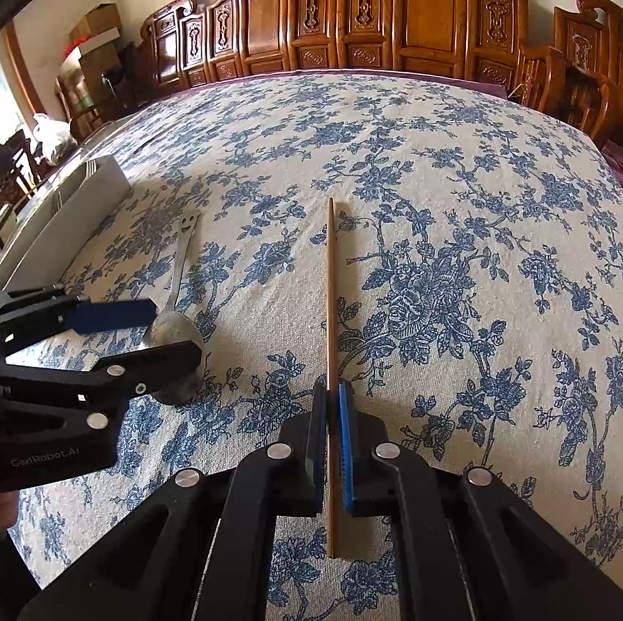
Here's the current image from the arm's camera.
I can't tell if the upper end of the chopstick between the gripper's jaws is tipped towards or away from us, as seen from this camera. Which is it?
away from us
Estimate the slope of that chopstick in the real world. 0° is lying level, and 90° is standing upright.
0 degrees
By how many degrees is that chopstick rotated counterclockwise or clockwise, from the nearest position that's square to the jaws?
counterclockwise by 1 degree
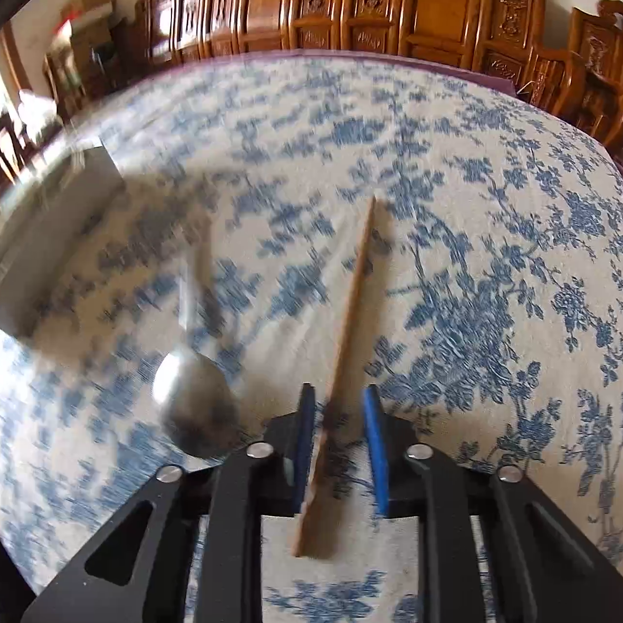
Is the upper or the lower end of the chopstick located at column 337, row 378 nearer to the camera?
the lower end
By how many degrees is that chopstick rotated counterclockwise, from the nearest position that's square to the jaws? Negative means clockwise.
-14
